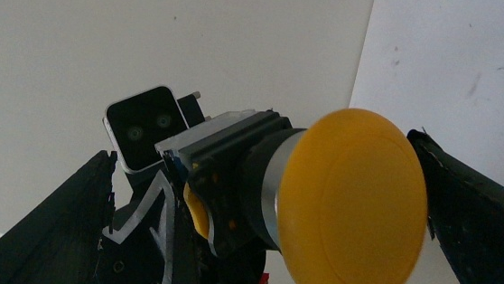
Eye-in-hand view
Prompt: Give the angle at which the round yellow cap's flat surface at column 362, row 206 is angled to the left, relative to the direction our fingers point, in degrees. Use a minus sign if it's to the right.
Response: -20

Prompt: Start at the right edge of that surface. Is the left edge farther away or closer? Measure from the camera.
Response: Closer.

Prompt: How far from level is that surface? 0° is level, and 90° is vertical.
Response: 77°.

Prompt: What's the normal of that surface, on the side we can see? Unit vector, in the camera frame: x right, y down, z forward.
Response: [0.37, 0.06, -0.92]

